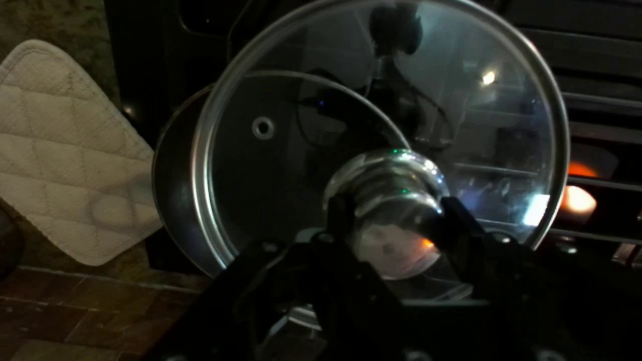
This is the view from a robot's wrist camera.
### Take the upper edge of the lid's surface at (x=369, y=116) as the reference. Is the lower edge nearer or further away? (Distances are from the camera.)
Further away.

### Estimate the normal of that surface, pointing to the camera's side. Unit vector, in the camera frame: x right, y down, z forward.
[0.03, 0.39, -0.92]

